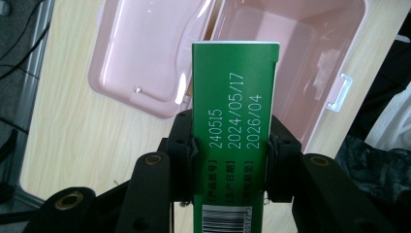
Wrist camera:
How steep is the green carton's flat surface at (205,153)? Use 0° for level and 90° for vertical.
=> 5°.
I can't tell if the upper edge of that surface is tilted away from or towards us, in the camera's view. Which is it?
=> Towards.
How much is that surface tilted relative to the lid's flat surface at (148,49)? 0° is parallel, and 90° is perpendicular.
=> 12°.
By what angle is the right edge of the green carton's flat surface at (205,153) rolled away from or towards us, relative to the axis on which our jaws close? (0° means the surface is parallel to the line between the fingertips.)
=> Towards by 3°.
